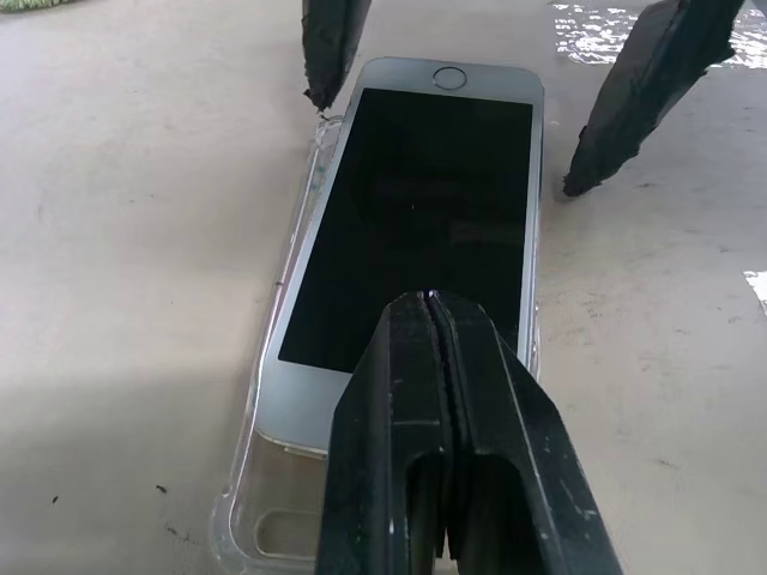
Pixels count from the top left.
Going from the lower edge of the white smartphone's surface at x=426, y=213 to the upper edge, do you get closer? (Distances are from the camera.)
no
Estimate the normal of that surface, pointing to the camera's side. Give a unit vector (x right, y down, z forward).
[-0.01, -0.48, -0.87]
